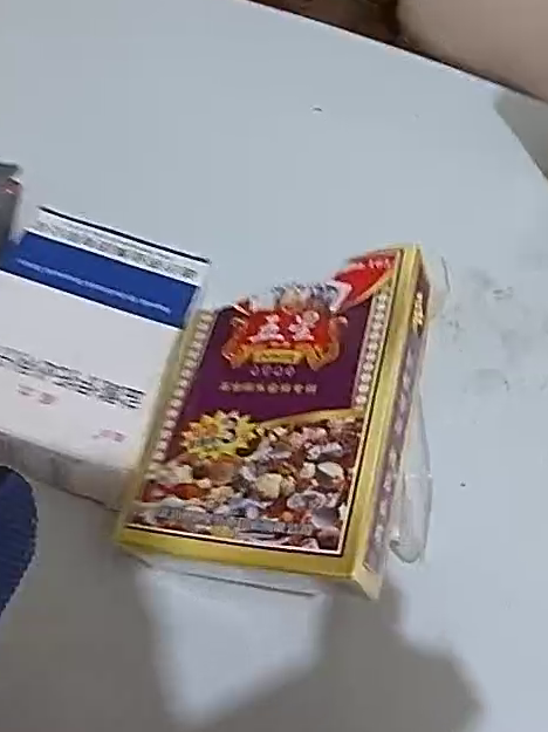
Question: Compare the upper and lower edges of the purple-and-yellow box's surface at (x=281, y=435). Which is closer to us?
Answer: the lower edge

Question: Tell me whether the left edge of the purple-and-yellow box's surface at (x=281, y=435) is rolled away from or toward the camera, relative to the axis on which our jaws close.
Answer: away from the camera

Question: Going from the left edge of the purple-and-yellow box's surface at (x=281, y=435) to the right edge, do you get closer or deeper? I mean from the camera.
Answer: closer

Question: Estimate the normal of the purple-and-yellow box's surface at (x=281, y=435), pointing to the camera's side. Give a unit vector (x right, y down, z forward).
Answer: x=-0.32, y=-0.54, z=-0.78

